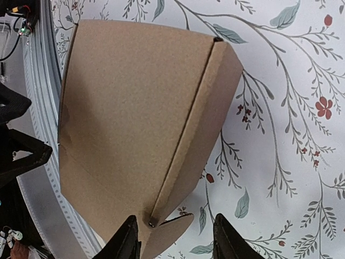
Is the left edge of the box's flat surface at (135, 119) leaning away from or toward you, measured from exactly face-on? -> Away.
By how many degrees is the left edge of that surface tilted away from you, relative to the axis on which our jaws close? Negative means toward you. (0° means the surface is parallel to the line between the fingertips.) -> 28
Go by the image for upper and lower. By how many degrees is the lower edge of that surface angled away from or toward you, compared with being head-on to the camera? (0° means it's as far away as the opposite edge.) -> Away by 8°.
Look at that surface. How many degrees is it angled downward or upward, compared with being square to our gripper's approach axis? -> Up by 16°.
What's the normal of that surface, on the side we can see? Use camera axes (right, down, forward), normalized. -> [-0.48, 0.15, -0.87]
